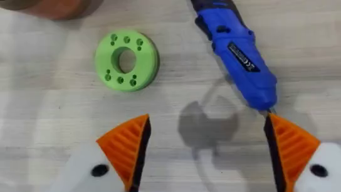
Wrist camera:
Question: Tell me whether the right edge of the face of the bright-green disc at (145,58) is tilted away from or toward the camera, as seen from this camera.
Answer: toward

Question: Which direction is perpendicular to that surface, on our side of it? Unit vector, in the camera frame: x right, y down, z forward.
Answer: x=-0.26, y=0.01, z=-0.96

